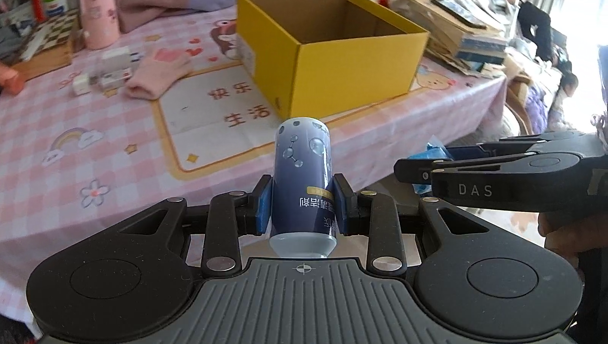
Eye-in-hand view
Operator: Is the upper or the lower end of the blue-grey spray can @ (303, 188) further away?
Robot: The upper end.
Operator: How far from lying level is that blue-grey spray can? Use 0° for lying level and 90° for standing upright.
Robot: 14 deg.
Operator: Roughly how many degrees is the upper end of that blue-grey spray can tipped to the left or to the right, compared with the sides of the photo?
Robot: To the right by 1 deg.
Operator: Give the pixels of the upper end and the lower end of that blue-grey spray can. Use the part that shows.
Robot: (304, 117) and (302, 258)
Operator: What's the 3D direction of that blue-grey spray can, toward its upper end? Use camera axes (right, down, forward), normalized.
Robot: [0.01, -0.90, 0.43]
